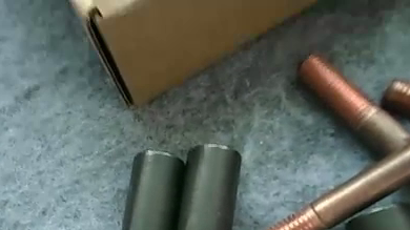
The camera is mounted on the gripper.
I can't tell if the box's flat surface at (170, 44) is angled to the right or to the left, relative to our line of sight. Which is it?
to the right

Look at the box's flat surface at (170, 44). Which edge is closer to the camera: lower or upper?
the upper edge

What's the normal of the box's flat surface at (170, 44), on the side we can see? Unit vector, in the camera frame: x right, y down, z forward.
x=0.47, y=0.78, z=-0.43

